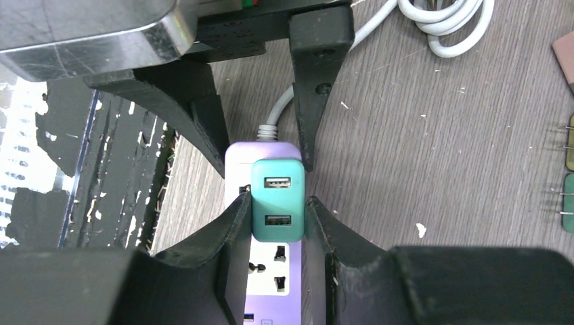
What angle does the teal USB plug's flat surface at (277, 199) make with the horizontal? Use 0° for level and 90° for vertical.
2 deg
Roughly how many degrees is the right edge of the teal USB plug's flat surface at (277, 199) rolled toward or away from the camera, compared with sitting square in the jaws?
toward by 2 deg
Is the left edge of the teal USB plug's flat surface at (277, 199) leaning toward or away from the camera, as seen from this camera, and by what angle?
away by 3 deg
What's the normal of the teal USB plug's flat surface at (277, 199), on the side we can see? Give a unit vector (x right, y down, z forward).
x=-0.02, y=-0.04, z=-1.00
